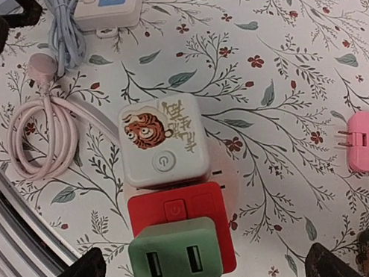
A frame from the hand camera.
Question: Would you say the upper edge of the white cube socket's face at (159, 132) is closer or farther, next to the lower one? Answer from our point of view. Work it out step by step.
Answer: Normal (right, down, forward): (-0.10, -0.20, -0.97)
Result: Farther.

